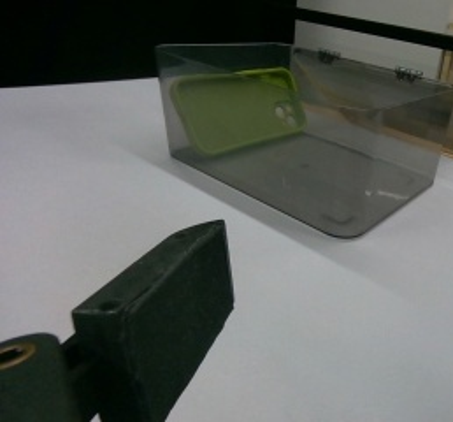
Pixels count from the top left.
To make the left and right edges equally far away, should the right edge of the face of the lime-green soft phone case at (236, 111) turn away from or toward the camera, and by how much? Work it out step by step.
Normal (right, down, forward): x=-0.78, y=0.35, z=-0.52
Result: turn it 52 degrees away from the camera
